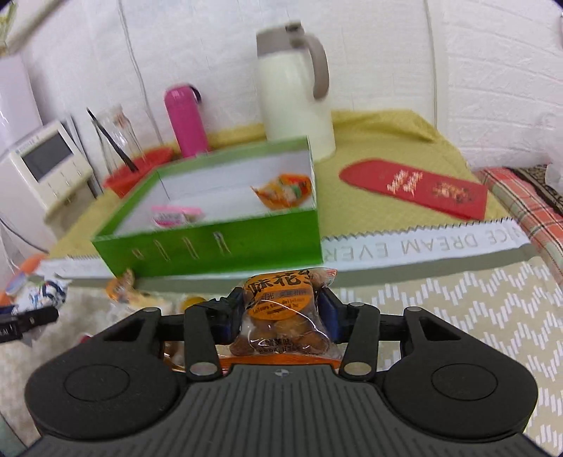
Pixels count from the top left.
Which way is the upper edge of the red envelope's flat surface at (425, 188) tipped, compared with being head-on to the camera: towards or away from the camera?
away from the camera

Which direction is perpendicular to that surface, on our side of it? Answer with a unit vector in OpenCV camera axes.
(-0.21, -0.78, -0.59)

